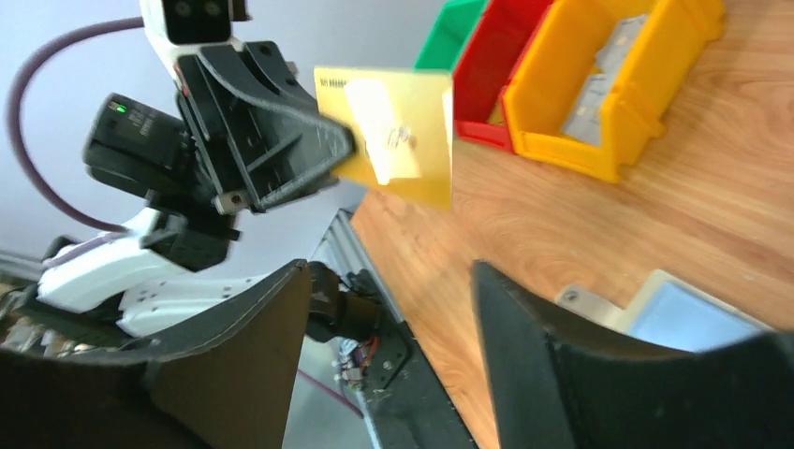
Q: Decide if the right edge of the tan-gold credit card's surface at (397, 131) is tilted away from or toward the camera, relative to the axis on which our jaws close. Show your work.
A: Normal (right, down, forward): [-0.66, 0.31, -0.69]
Line between the fingertips: [1.00, -0.01, -0.01]
Result: toward
